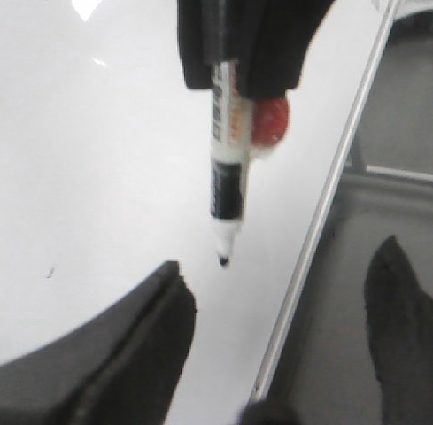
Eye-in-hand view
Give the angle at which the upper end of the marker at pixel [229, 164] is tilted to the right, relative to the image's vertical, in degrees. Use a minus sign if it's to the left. 2
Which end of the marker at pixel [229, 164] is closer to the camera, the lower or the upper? Upper.
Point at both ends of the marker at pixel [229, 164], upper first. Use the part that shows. [232, 60] and [226, 266]
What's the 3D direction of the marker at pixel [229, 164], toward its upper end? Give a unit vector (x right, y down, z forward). (0.00, -0.76, -0.65)
